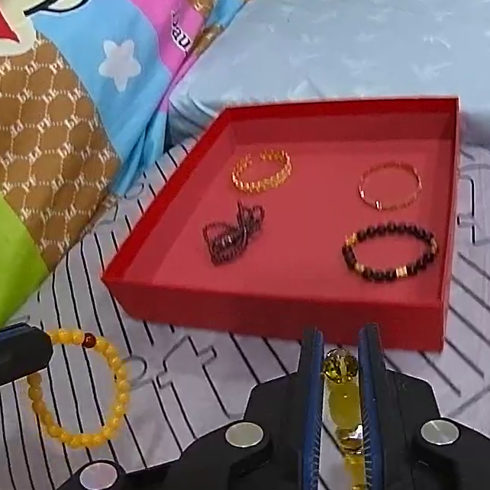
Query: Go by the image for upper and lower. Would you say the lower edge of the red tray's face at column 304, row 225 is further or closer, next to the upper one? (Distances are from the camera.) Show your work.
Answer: Normal (right, down, forward): (-0.30, -0.70, -0.65)
Result: Closer.
